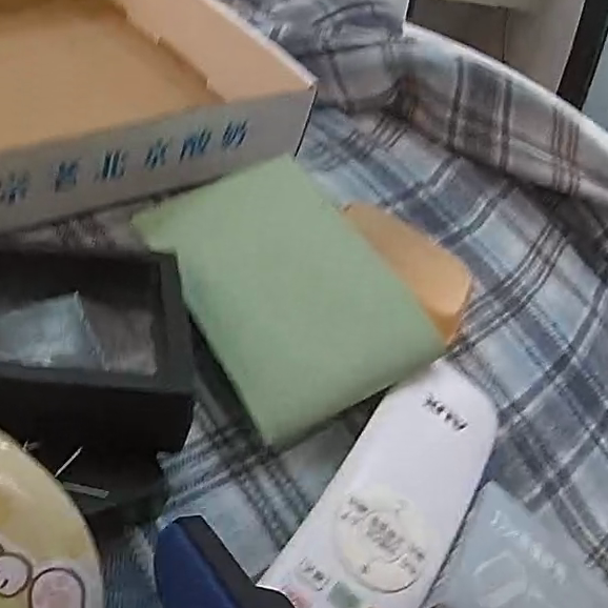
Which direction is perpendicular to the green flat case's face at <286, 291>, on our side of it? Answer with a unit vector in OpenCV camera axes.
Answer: x=0.13, y=-0.61, z=-0.78
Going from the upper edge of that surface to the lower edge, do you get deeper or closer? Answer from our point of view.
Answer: closer
